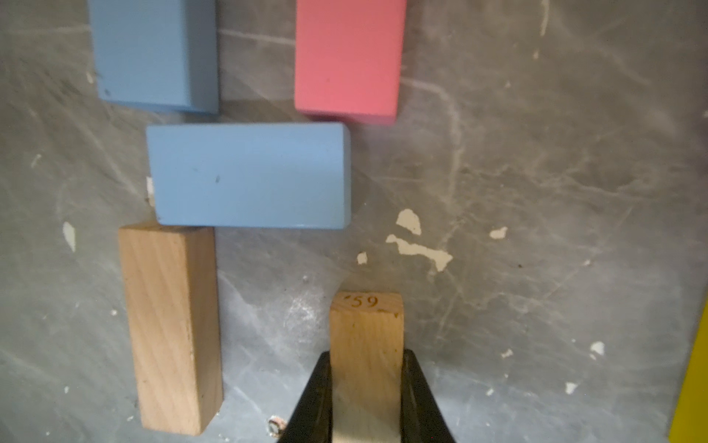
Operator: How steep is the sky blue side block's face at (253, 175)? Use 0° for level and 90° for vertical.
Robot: 3°
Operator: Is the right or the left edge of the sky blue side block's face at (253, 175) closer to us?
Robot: Right
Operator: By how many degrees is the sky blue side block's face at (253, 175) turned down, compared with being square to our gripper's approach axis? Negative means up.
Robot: -13
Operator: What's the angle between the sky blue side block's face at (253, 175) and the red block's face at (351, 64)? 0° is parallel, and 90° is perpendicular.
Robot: 2°
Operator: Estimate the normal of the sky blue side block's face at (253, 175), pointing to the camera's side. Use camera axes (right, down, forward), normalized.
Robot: [-0.14, 0.22, -0.97]
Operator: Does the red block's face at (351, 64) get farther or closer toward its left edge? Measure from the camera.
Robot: Farther
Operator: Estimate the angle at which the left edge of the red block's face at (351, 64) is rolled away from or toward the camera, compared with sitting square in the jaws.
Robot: Away by 5°
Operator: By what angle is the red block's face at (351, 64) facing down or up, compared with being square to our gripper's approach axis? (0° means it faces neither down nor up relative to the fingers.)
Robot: Up by 15°
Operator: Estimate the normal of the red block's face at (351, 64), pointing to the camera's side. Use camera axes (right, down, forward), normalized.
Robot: [-0.13, 0.19, -0.97]
